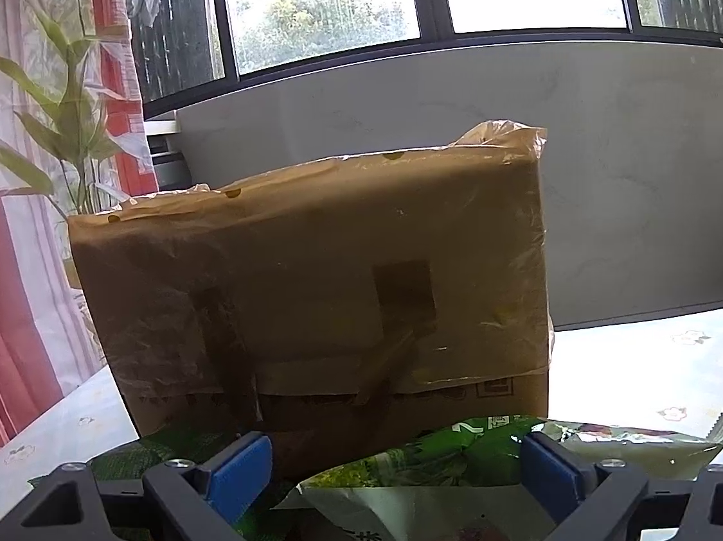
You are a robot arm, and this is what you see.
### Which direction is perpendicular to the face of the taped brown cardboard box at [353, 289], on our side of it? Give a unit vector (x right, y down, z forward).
[-0.20, 0.33, -0.92]

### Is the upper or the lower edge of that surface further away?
The lower edge.

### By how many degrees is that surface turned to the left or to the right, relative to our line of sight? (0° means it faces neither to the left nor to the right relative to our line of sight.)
14 degrees to the left.

